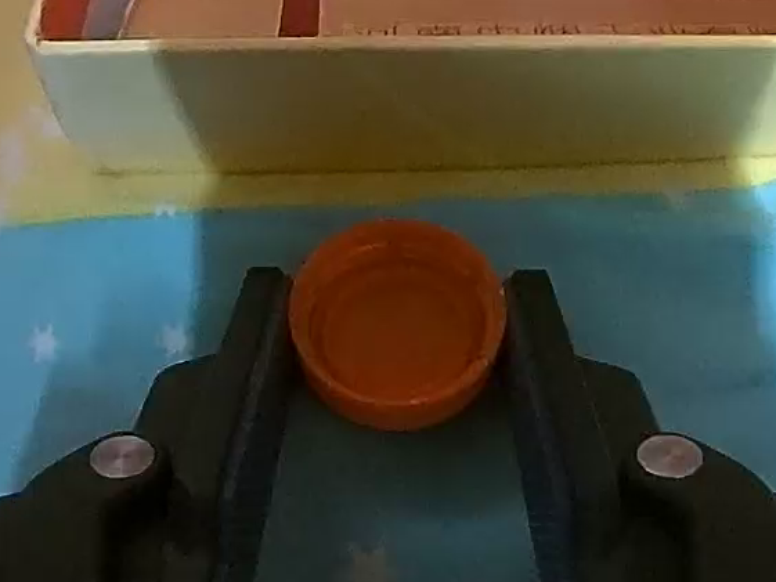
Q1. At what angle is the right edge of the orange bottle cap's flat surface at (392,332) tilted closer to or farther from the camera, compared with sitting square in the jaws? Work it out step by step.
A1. Normal (right, down, forward): x=0.02, y=-0.28, z=-0.96
Line between the fingertips: x=1.00, y=0.01, z=-0.01
Result: 1 degree farther

